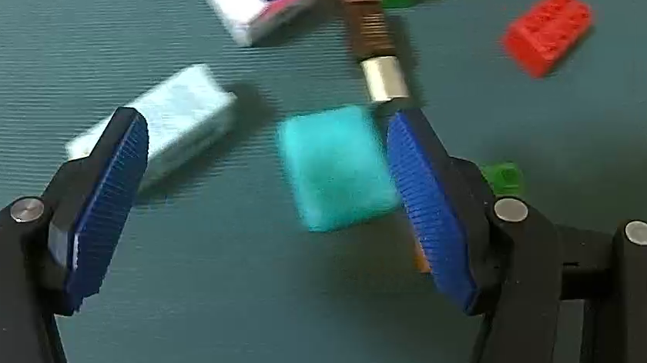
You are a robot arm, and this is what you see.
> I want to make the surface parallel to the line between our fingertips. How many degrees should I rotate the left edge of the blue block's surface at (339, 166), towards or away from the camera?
Turn it away from the camera by 5°
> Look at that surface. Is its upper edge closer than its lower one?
No
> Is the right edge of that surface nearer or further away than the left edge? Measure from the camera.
Further away
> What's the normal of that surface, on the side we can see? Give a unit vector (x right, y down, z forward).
(0.20, -0.33, -0.92)
